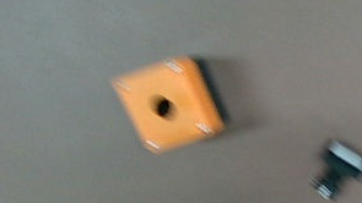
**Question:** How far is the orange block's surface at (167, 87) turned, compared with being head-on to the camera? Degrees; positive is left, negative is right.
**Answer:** 25

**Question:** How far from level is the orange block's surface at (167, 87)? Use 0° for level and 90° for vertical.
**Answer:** 2 degrees

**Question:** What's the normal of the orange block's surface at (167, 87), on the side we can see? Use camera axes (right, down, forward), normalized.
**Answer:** x=-0.40, y=0.17, z=-0.90

